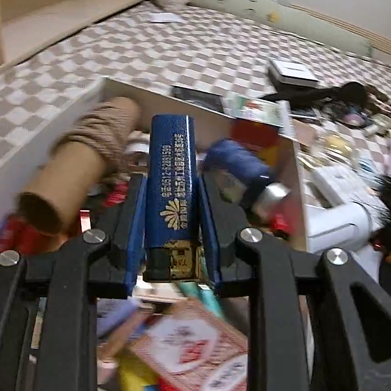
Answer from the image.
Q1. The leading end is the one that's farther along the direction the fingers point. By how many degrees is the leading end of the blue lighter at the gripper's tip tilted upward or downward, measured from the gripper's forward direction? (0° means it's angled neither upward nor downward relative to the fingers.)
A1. 37 degrees up.

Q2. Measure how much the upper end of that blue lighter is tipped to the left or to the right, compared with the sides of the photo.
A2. 1 degree right.

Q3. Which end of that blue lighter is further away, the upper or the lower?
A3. Upper.

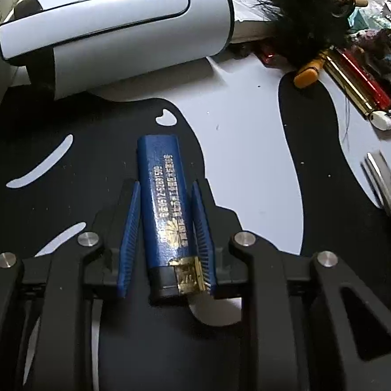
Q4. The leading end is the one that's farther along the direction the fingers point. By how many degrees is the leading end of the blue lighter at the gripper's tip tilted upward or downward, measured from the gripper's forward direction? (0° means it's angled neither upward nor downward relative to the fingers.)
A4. 37 degrees up.

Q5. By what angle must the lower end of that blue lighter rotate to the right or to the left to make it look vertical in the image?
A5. Turn it 8 degrees left.

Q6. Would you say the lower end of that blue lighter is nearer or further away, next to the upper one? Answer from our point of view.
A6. Nearer.

